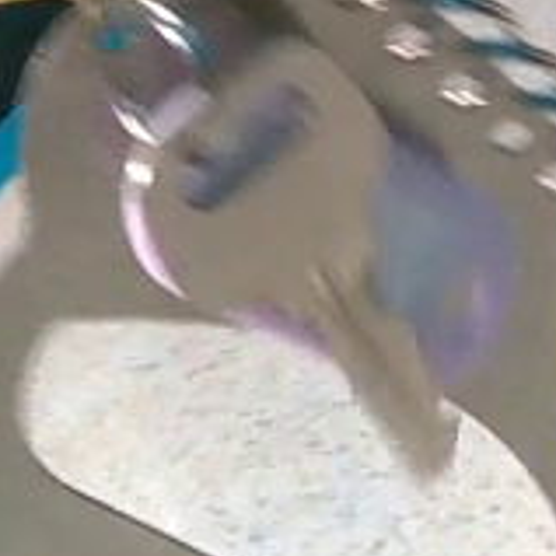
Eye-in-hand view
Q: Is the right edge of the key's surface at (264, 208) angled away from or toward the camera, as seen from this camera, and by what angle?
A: 3° away.
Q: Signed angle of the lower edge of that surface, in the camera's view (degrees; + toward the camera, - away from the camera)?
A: -22
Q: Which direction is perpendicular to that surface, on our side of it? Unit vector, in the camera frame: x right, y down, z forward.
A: x=0.06, y=0.42, z=-0.90
